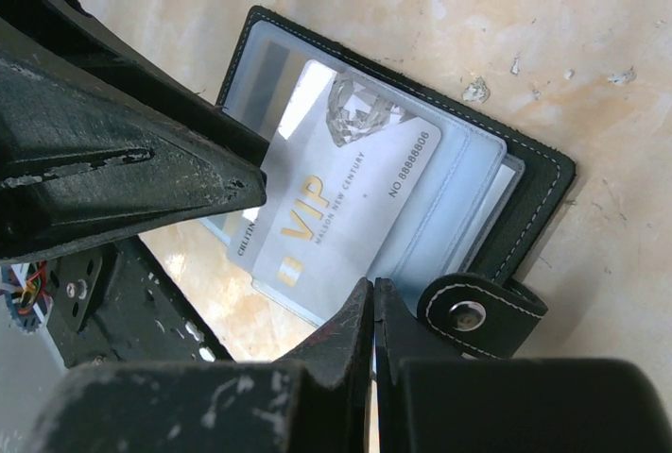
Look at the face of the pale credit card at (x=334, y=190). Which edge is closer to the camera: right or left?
the right edge

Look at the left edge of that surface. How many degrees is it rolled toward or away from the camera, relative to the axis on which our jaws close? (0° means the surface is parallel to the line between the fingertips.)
17° away from the camera

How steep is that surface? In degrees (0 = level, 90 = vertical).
17°

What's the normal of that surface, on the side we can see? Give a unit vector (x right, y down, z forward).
(-0.40, 0.19, -0.90)

